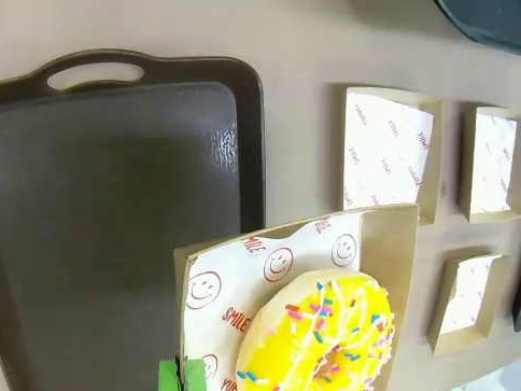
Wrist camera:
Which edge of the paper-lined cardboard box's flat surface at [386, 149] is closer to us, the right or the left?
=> The left edge.
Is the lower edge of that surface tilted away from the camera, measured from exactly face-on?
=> Yes.
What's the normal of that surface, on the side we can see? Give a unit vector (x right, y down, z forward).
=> [0.29, 0.23, -0.93]
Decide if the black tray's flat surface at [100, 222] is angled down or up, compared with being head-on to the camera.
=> Down.
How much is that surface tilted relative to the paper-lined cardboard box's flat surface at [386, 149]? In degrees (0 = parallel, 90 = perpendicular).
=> 2 degrees.
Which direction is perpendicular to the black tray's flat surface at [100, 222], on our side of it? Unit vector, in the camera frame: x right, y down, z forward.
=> [0.30, 0.20, -0.93]
